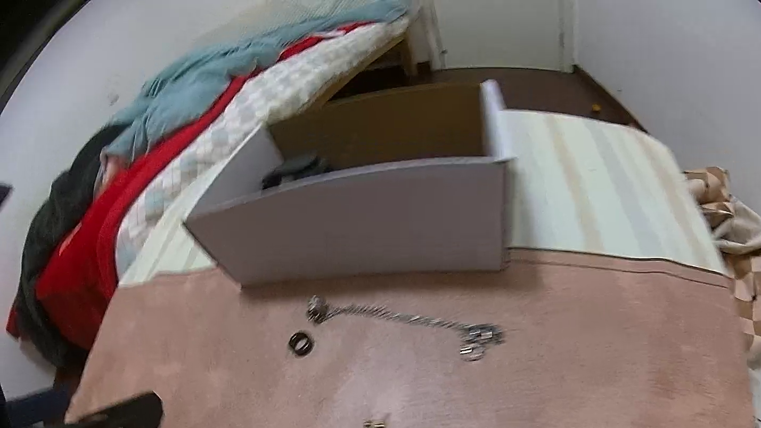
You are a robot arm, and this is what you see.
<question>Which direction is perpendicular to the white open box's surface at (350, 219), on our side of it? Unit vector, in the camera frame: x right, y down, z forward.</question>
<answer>(-0.16, 0.65, -0.74)</answer>
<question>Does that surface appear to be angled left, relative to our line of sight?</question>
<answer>yes</answer>
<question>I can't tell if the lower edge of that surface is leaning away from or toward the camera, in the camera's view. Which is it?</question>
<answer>away from the camera</answer>
